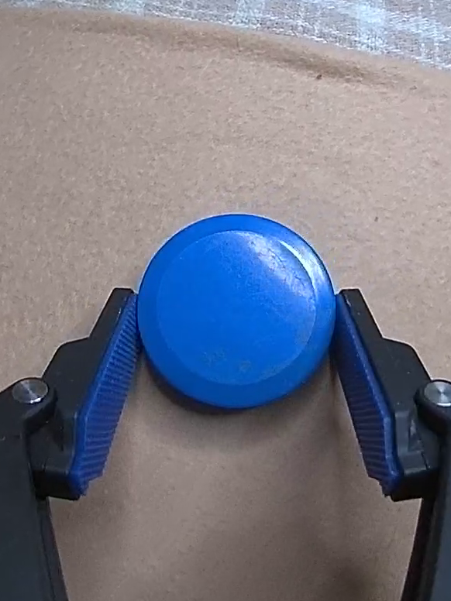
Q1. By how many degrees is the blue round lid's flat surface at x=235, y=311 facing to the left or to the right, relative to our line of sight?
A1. 3 degrees to the left.

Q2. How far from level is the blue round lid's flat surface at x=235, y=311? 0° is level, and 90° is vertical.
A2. 6 degrees.

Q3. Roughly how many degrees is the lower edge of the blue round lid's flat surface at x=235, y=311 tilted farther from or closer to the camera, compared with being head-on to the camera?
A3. 5 degrees closer to the camera.

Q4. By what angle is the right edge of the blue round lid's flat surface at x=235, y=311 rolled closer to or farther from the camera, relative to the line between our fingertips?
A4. 3 degrees closer to the camera.

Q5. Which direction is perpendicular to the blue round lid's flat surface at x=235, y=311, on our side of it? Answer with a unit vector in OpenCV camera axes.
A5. (-0.07, -0.11, -0.99)

